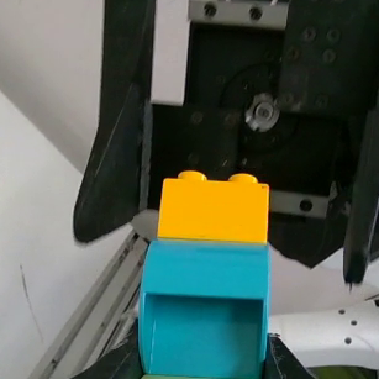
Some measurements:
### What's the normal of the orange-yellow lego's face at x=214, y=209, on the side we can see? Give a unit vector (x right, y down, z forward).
x=-0.07, y=-0.74, z=-0.67

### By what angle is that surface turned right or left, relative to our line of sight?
left by 3°

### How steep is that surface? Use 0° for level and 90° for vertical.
49°

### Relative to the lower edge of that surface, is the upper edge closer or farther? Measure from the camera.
farther

